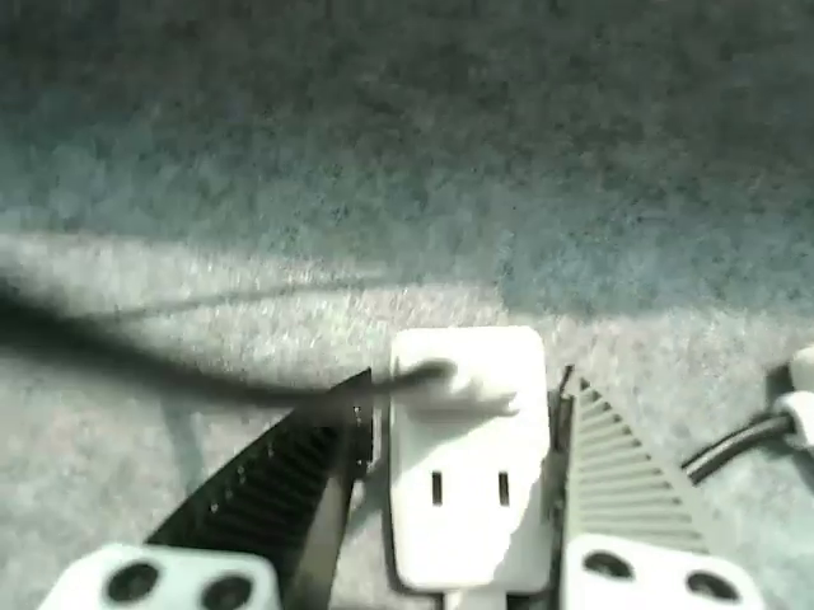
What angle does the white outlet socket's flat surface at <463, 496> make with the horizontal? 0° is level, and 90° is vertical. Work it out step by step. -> Normal (right, down, forward): [-0.02, -0.21, -0.98]
Up: [0.08, -0.28, -0.96]
Result: 8°
